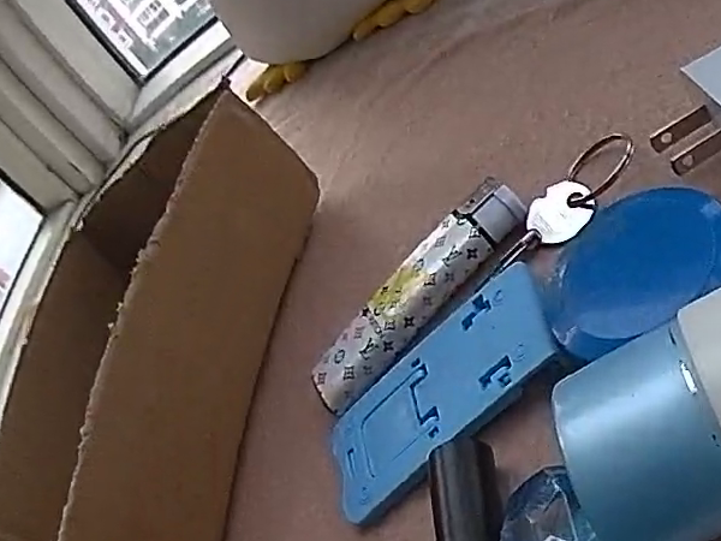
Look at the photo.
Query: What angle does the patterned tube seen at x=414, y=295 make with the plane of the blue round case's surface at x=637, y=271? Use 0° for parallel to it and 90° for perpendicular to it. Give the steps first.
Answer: Ends: upper x=514, y=191; lower x=322, y=405
Axis, lower to upper (right, down, forward): (0.68, -0.72, -0.12)
Other normal: (-0.66, -0.55, -0.51)
Result: 0 degrees.
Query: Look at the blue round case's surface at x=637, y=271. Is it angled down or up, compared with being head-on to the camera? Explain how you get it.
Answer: Normal (right, down, forward): (-0.66, -0.55, -0.51)
Result: Up.
